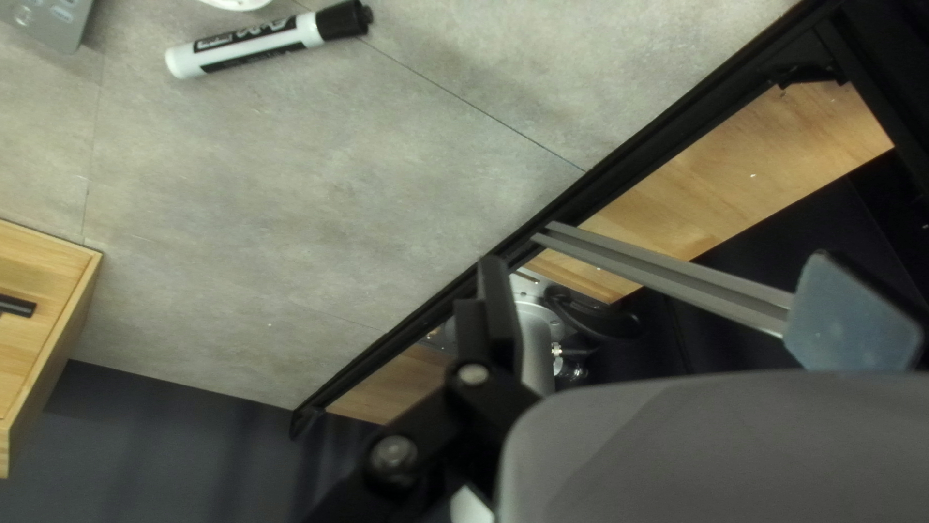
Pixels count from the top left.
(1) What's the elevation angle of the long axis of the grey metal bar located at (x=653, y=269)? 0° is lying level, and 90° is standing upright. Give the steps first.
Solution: Ends: left (x=535, y=227); right (x=790, y=318)
Axis, right to left (right, down, forward): [-0.46, -0.26, 0.85]
Up: [-0.05, 0.81, -0.58]
Result: 43°
